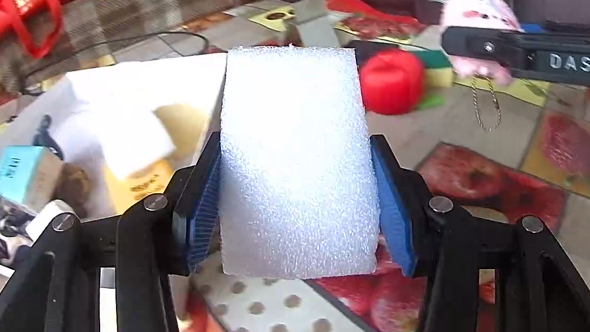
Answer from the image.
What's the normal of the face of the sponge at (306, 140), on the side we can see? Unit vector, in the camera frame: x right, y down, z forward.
(0.05, -0.32, -0.95)
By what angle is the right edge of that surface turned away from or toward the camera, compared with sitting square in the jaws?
Away by 3 degrees.
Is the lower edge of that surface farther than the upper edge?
No.
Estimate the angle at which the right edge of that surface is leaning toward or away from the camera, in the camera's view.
Away by 5 degrees.
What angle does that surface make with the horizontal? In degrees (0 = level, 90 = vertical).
30 degrees.
